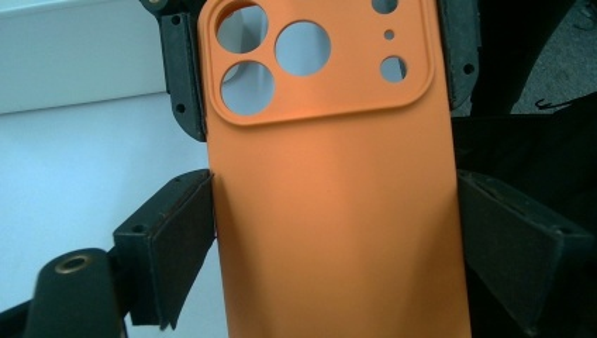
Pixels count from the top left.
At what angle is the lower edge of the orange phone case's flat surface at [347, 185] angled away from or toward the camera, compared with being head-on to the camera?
3 degrees away

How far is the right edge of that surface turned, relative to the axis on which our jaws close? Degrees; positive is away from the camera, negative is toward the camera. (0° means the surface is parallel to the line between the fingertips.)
-4

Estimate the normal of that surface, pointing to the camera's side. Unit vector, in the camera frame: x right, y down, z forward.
x=-0.07, y=0.00, z=-1.00

